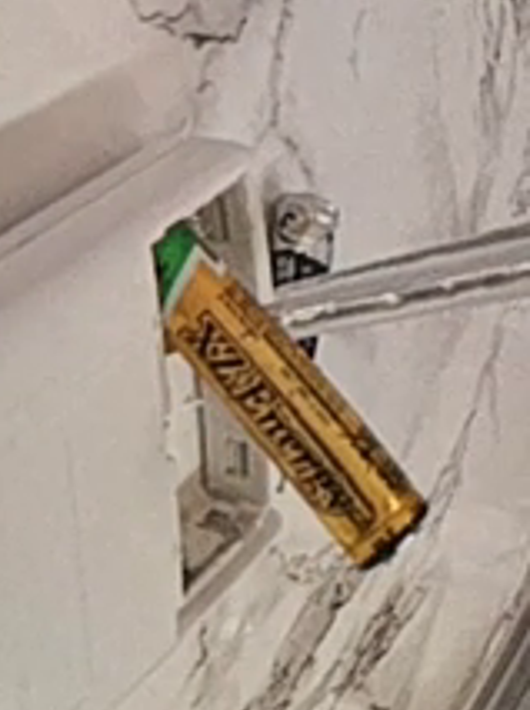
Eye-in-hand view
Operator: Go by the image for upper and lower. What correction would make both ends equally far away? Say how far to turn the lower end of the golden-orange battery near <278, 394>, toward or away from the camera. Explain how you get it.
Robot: Ends: lower <400, 541>; upper <149, 255>
Axis, upper to lower (right, down, forward): x=0.70, y=0.72, z=-0.05
Result: Turn it 1 deg away from the camera.
